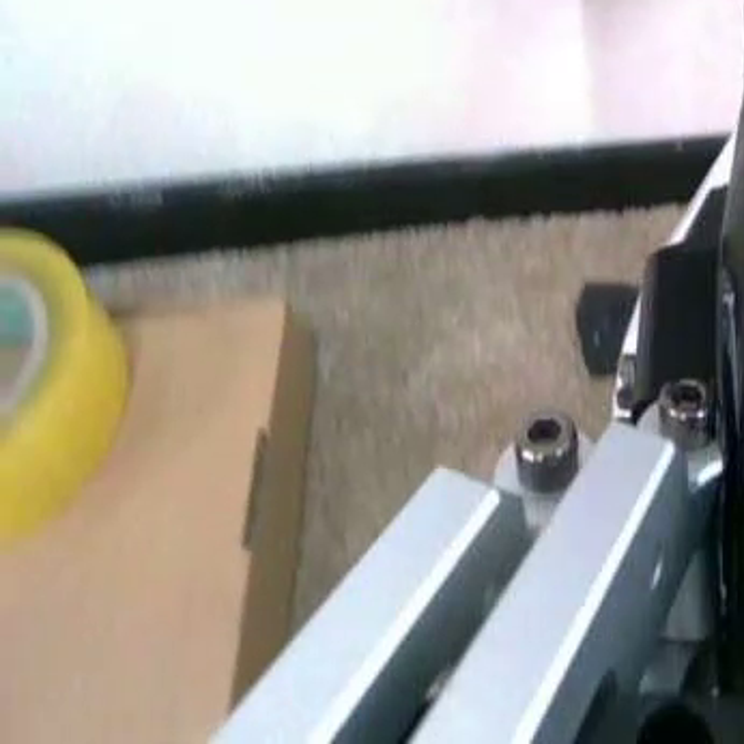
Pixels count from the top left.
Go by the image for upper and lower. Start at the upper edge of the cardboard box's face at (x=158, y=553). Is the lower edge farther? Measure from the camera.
No.
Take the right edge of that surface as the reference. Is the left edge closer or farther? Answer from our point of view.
Farther.
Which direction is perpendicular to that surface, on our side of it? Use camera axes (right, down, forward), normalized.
x=-0.18, y=-0.52, z=-0.83
